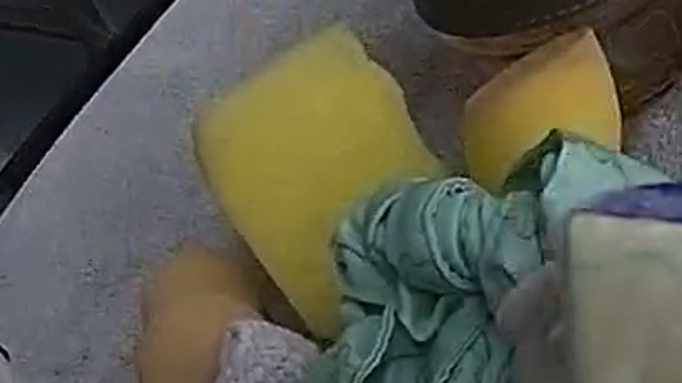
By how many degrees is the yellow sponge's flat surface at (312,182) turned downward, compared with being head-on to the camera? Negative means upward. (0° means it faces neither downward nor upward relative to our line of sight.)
19

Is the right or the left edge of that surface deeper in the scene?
Right

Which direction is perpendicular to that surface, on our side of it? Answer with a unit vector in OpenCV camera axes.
(0.26, 0.33, -0.91)

